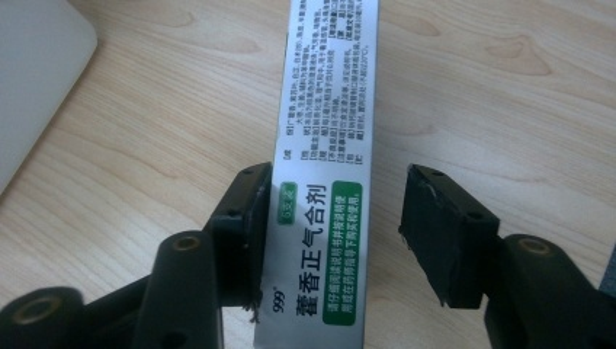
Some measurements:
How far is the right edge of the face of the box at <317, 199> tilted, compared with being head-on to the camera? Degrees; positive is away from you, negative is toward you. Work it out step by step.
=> Normal (right, down, forward): [-0.10, -0.22, -0.97]
Result: -4
